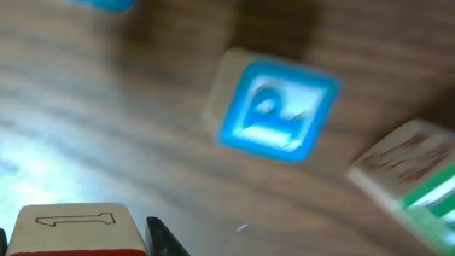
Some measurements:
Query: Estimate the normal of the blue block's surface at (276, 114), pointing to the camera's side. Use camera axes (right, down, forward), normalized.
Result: (0.24, 0.33, -0.92)
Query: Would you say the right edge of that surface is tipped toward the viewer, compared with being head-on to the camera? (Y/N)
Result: N
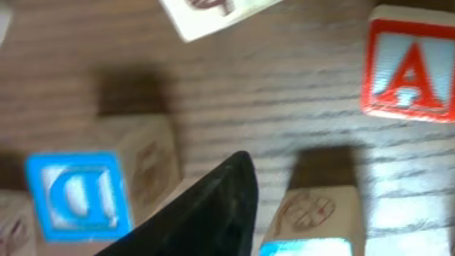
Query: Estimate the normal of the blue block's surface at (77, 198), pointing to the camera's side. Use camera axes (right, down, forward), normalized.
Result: (-0.38, 0.38, -0.84)
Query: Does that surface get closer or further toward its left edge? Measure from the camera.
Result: Further.
